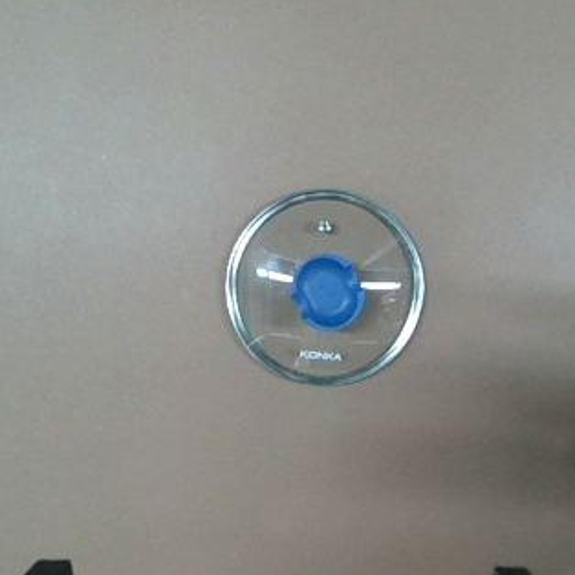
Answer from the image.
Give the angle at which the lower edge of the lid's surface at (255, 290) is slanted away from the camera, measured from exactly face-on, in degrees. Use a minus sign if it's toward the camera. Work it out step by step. Normal (right, down, forward): (0.00, 0.04, -1.00)
Result: 3
